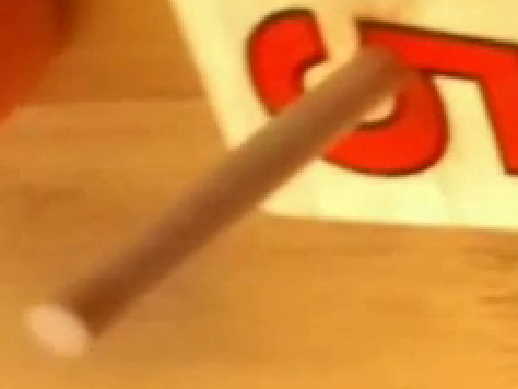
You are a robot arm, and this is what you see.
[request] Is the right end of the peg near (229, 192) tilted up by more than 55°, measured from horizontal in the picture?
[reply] No.
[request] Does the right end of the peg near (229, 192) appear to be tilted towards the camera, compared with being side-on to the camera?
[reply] No.
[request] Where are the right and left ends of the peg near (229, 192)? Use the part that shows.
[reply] (396, 55) and (40, 345)
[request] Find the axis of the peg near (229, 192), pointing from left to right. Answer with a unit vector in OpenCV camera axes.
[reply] x=0.55, y=-0.54, z=0.64
